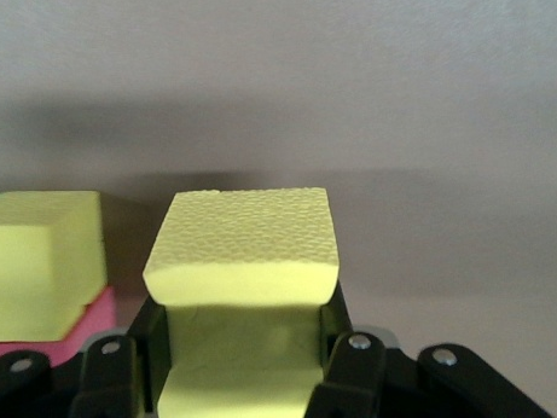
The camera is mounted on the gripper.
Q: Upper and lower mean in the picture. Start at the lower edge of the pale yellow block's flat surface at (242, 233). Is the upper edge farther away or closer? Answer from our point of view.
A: farther away
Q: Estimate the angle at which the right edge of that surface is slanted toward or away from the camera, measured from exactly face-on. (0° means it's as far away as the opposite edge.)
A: 3° toward the camera
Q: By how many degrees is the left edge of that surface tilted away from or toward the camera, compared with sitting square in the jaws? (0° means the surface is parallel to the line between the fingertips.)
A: 1° toward the camera
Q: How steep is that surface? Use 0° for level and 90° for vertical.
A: 85°
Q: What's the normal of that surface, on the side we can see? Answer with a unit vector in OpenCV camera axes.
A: x=0.00, y=-0.91, z=-0.41
